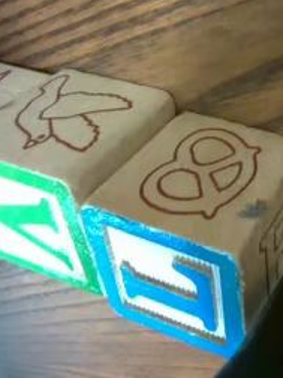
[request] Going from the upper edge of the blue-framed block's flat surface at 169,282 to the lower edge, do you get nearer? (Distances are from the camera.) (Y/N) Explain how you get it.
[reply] Normal (right, down, forward): x=-0.58, y=0.56, z=-0.59
Result: N
